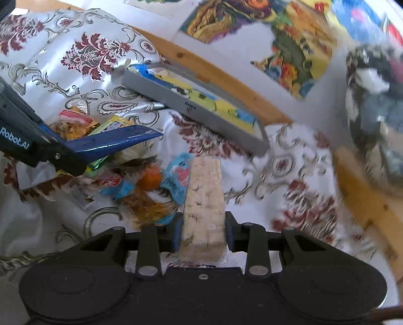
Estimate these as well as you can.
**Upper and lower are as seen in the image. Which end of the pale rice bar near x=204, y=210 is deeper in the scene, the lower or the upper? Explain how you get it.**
Ends: lower x=203, y=264; upper x=204, y=156
Axis, upper to lower (right, down, forward): x=-0.01, y=0.55, z=-0.84
Result: the upper end

